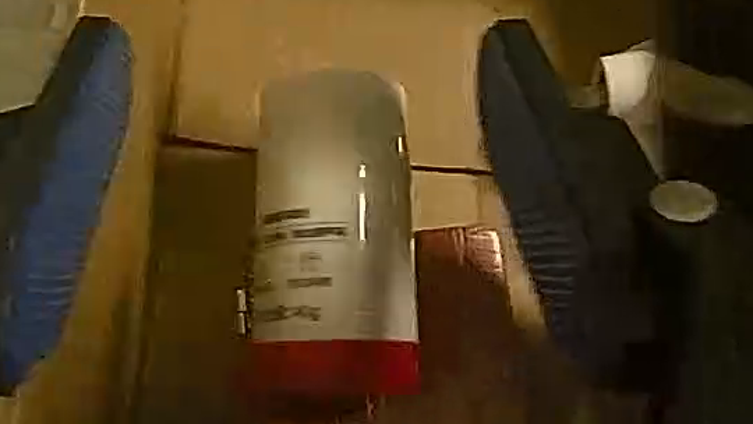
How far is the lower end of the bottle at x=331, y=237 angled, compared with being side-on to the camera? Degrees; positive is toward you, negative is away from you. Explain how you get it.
Ends: lower x=331, y=403; upper x=331, y=69
Axis, upper to lower (right, down, forward): x=0.02, y=0.99, z=-0.15
Result: 7
